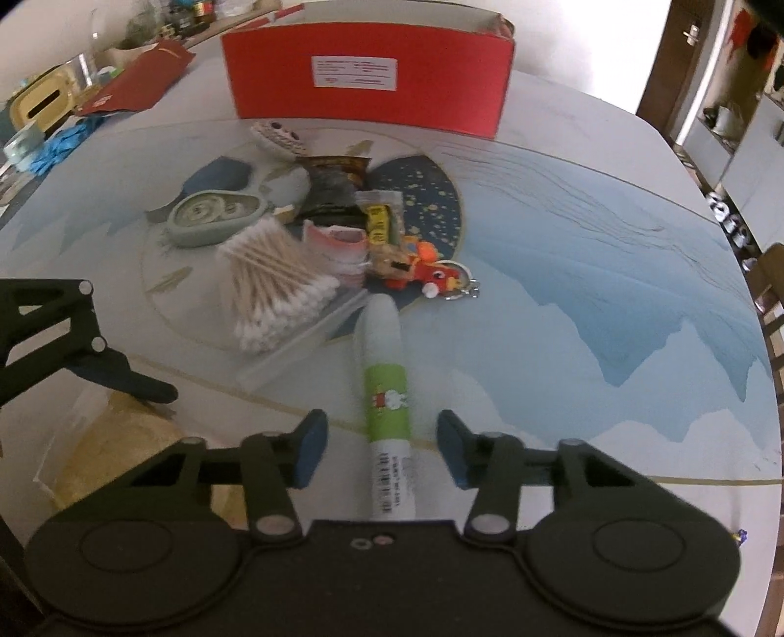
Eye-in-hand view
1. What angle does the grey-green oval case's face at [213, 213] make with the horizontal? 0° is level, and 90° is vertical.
2 degrees
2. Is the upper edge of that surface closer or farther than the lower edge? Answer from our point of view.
Farther
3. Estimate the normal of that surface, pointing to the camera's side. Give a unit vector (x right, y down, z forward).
[0.05, -0.53, -0.85]
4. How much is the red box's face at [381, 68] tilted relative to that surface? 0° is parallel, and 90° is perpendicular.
88 degrees
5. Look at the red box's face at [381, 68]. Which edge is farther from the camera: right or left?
The left edge
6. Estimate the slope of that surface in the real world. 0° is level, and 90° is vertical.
87 degrees
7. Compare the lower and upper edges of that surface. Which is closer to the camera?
The upper edge
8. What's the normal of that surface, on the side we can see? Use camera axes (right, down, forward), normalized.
[-0.22, 0.84, -0.49]
